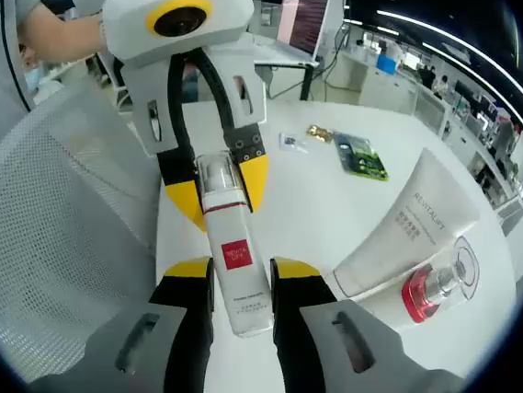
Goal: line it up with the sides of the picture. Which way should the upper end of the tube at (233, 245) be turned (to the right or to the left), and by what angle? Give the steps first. Ends: upper (212, 153); lower (258, 333)
Result: Turn it right by 14 degrees.
